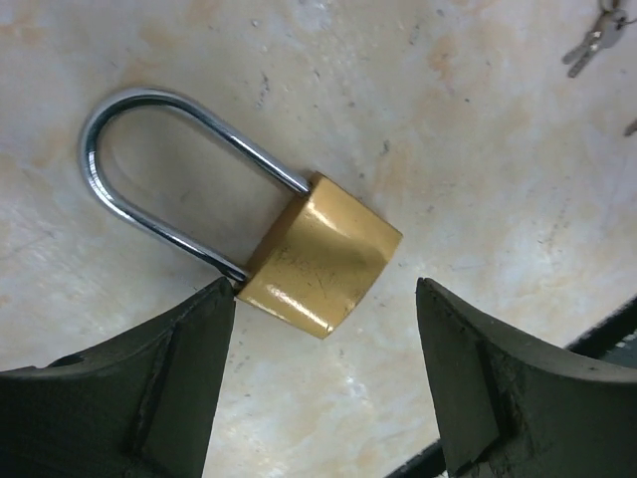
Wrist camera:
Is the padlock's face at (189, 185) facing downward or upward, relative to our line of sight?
Down.
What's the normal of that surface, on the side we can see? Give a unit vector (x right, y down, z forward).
[0.32, 0.37, -0.87]
